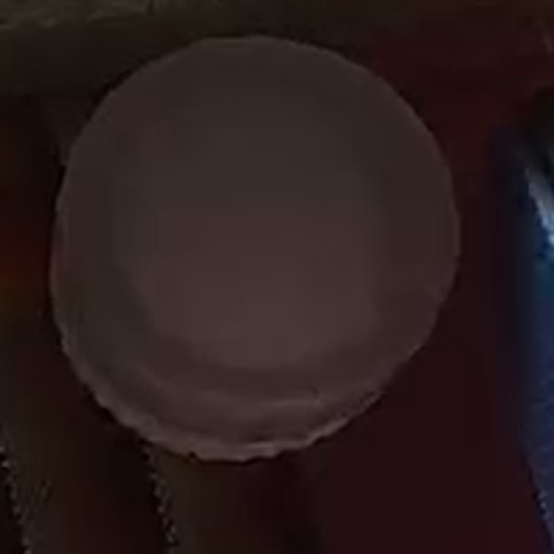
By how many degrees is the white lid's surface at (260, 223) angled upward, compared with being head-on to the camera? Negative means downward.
16
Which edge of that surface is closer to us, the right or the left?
left
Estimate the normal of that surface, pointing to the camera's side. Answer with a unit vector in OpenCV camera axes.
(0.15, -0.25, -0.96)
